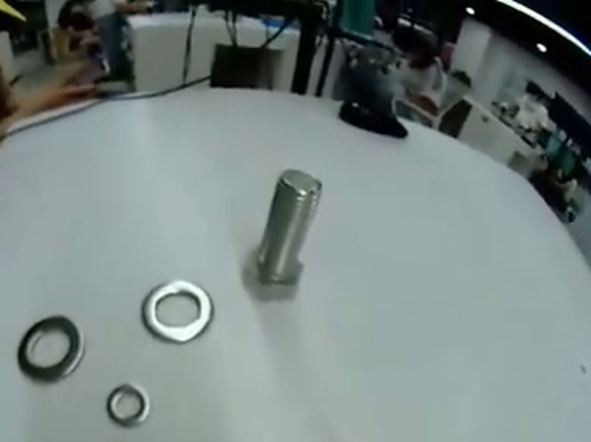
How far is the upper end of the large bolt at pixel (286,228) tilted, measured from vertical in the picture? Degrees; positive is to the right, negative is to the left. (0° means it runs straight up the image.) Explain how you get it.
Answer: Ends: upper (301,171); lower (269,285)
Result: 16
